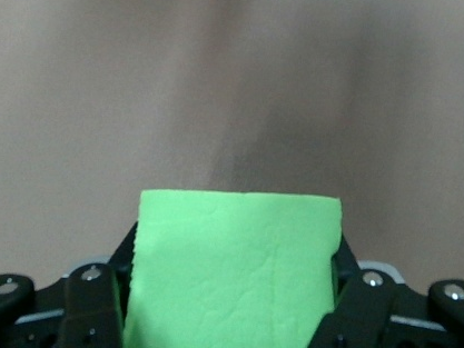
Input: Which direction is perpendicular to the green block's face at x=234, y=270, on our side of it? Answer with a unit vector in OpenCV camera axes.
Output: (0.00, -0.22, -0.97)
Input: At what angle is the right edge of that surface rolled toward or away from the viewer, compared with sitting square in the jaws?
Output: 5 deg away
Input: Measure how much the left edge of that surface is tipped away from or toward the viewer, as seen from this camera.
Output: 0 deg
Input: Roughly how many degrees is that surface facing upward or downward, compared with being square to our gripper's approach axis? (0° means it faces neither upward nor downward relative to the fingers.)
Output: 29 deg up
